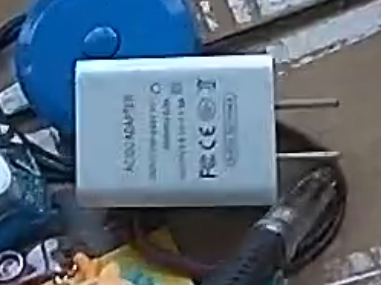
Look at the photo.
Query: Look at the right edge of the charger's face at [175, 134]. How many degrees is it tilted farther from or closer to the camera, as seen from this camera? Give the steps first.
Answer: Normal (right, down, forward): (-0.11, -0.08, -0.99)
Result: Closer by 8 deg
